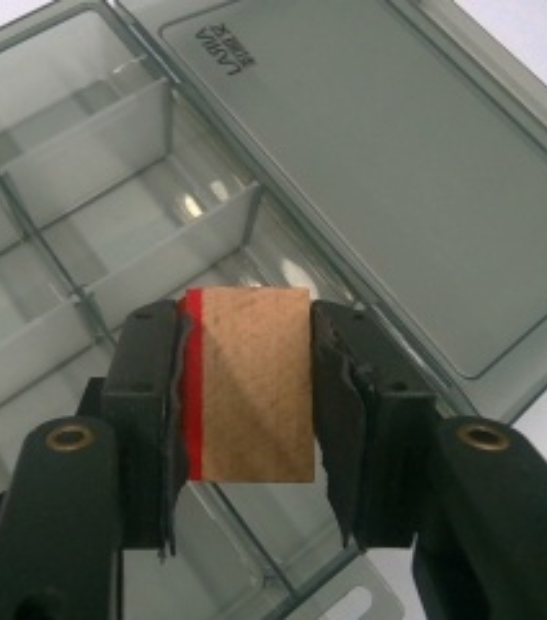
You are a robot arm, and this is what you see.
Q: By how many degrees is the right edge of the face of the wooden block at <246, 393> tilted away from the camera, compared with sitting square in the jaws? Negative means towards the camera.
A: 6
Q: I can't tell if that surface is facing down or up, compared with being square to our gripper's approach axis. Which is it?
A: Up.
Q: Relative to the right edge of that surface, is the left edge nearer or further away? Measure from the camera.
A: Nearer.
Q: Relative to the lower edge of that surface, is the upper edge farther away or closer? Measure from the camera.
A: Closer.
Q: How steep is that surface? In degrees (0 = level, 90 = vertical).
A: 27 degrees.
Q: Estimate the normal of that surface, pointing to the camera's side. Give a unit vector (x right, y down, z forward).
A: x=0.25, y=0.12, z=-0.96
